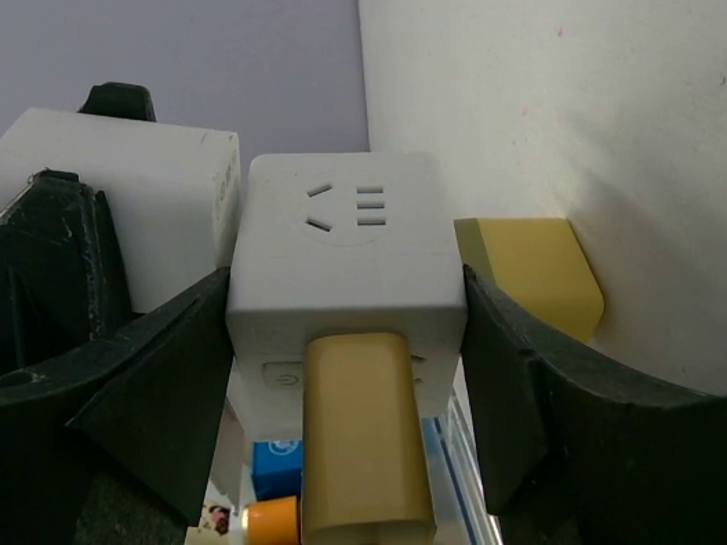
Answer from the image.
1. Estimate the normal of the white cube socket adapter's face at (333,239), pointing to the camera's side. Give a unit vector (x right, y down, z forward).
(0.00, -0.60, -0.80)
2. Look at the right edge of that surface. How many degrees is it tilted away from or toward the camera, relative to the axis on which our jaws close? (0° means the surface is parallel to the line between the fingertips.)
away from the camera by 1 deg
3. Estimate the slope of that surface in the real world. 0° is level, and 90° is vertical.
88 deg
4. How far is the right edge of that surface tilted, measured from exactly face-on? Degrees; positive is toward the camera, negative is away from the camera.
3
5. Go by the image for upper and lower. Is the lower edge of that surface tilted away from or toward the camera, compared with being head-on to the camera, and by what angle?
toward the camera by 41 deg
